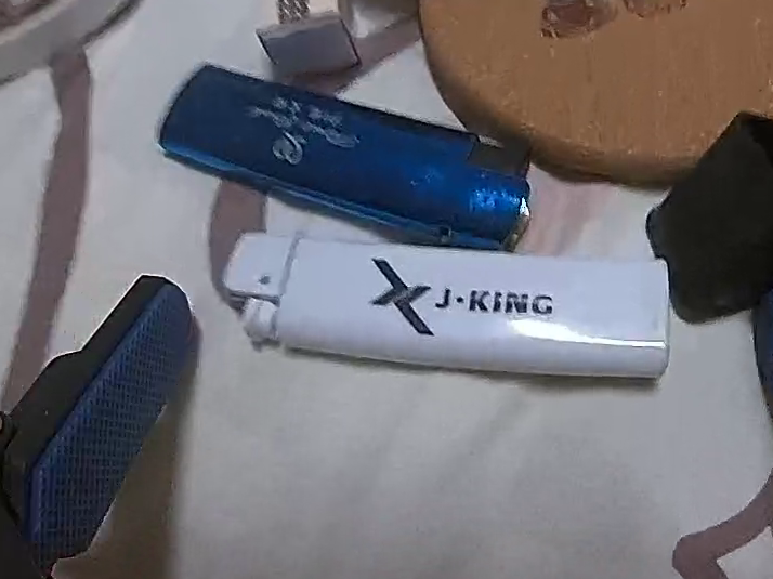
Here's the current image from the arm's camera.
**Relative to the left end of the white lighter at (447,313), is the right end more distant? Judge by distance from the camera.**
No.

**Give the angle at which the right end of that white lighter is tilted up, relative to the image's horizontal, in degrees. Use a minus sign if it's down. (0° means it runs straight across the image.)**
-5

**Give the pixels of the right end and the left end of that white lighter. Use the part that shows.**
(671,322) and (224,286)

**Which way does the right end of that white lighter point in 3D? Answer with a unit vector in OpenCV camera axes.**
x=0.97, y=0.09, z=-0.23

